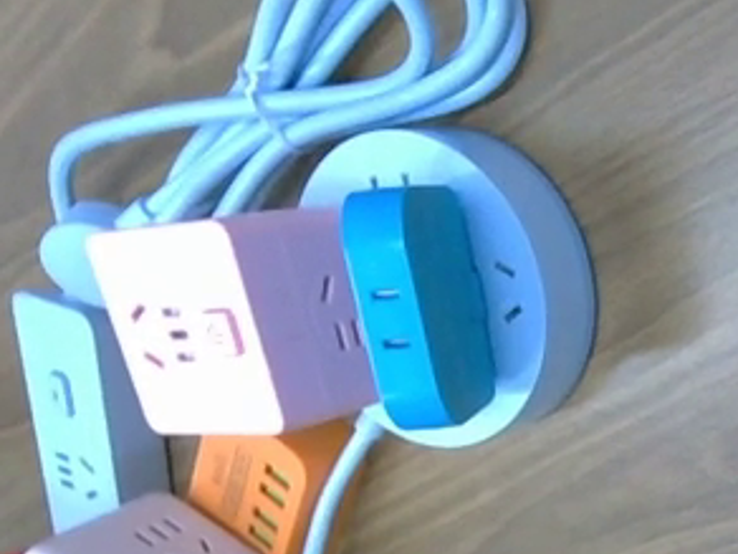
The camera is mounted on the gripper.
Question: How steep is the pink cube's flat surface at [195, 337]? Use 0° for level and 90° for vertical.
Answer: 1 deg

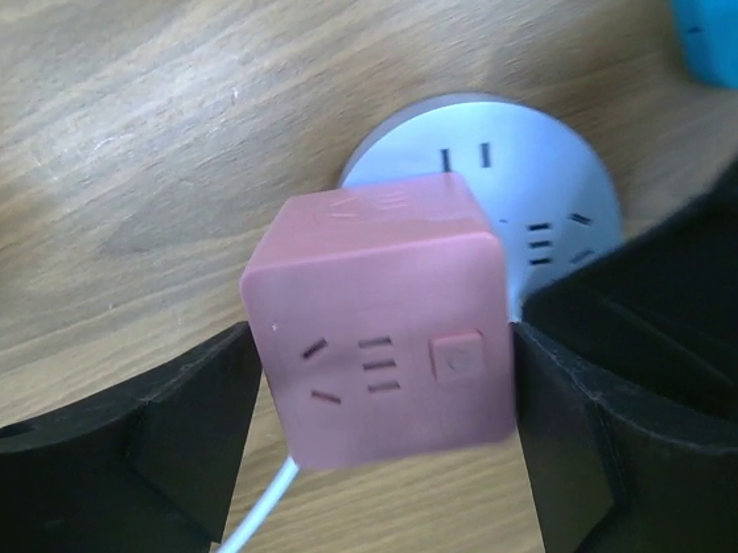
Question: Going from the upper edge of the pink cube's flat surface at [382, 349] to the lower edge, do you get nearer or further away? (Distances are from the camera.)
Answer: further away

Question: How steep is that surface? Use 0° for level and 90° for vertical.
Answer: 3 deg

